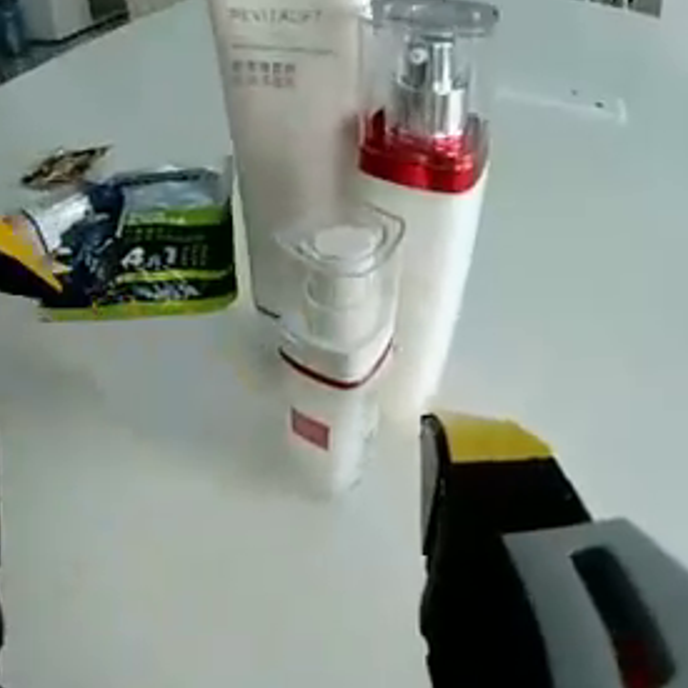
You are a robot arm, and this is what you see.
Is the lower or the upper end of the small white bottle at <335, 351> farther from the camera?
the lower end
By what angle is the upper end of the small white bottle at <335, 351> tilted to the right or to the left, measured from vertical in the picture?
5° to the right
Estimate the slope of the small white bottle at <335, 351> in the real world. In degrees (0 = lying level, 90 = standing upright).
81°
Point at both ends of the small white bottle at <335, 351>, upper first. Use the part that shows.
<345, 207> and <318, 493>
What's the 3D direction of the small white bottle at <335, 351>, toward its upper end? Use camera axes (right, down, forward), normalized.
(0.07, -0.75, -0.66)
